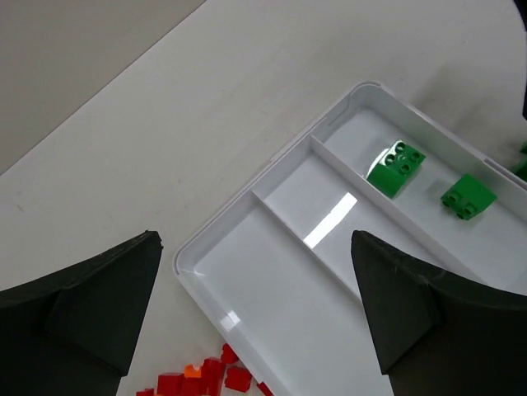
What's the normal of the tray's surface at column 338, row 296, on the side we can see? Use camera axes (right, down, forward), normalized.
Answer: (-0.18, -0.32, -0.93)
